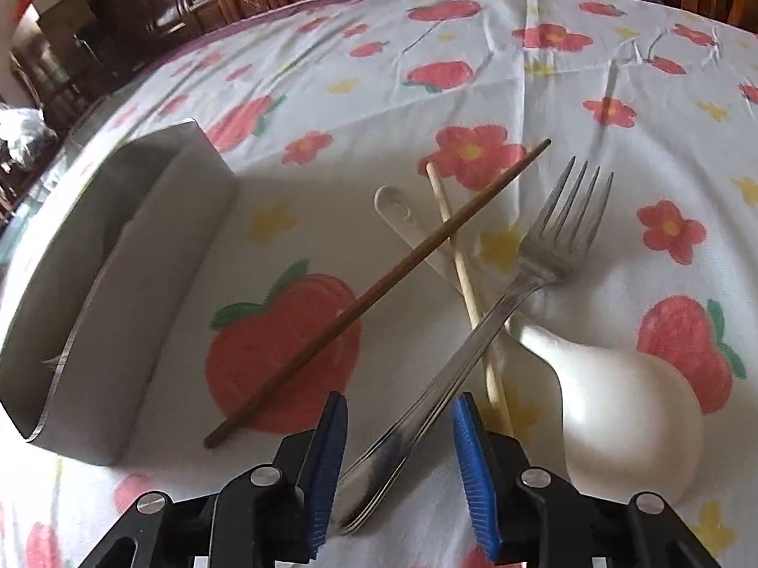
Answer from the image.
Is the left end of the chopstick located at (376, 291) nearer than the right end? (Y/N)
Y

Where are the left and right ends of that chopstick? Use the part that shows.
(206, 448) and (551, 140)

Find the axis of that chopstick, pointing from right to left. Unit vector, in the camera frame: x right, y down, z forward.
x=-0.74, y=0.66, z=-0.13

